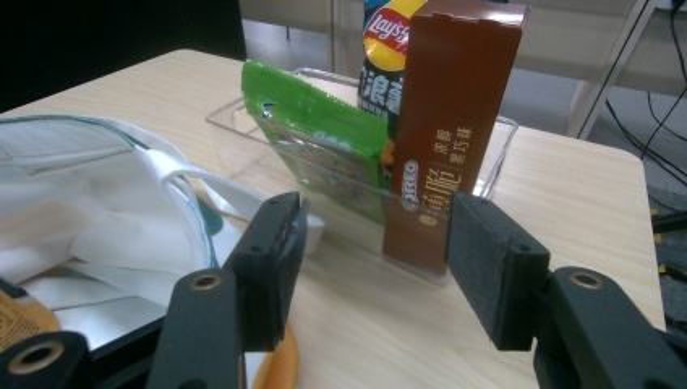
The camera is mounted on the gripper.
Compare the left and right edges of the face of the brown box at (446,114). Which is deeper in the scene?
The left edge.
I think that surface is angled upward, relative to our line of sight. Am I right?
No.
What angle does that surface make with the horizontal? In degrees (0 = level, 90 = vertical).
89 degrees.
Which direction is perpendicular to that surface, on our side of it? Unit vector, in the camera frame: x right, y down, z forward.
(-0.44, 0.58, -0.69)
